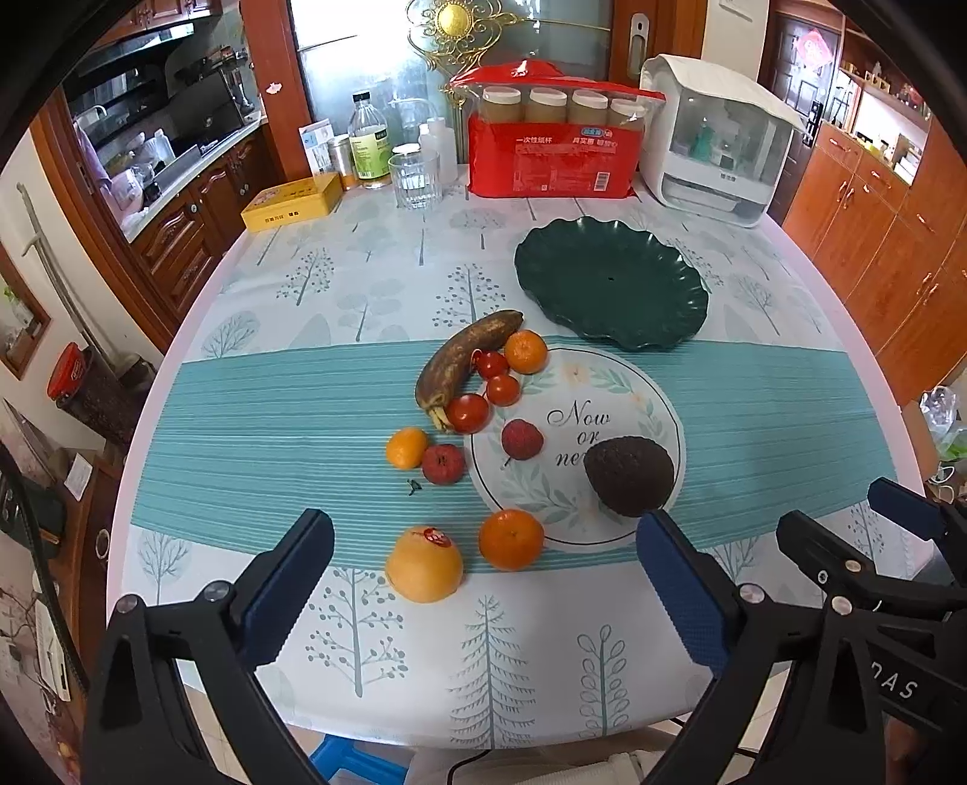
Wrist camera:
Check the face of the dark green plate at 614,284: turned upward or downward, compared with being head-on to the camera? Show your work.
Normal (right, down, forward): x=-0.03, y=-0.53, z=-0.85
Result: up

